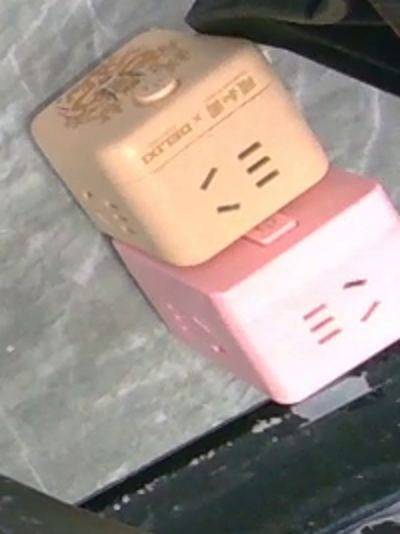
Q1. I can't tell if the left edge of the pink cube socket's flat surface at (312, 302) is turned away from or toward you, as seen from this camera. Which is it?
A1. toward

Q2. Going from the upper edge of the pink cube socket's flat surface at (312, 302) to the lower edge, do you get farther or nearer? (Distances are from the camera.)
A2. farther

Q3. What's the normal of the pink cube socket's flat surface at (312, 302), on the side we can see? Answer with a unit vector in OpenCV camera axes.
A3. x=0.47, y=0.32, z=-0.82

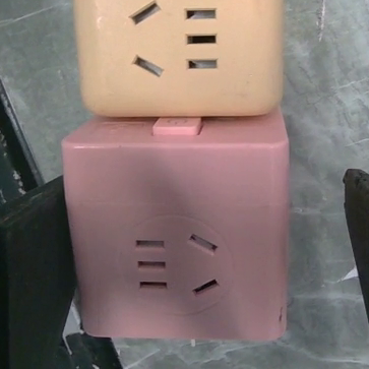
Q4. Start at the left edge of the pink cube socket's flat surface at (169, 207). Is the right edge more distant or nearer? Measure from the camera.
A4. nearer

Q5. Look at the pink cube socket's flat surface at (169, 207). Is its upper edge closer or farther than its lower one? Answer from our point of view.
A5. closer

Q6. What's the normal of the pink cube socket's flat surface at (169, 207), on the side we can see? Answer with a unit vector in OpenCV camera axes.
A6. x=-0.13, y=0.32, z=-0.94

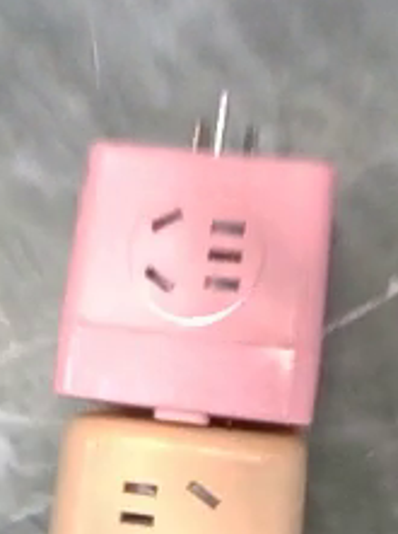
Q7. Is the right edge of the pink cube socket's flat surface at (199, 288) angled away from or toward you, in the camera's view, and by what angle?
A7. 6 degrees toward

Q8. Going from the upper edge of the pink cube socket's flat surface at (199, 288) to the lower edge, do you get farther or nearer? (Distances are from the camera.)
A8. nearer

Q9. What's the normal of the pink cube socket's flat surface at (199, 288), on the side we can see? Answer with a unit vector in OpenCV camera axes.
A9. x=-0.10, y=-0.16, z=-0.98

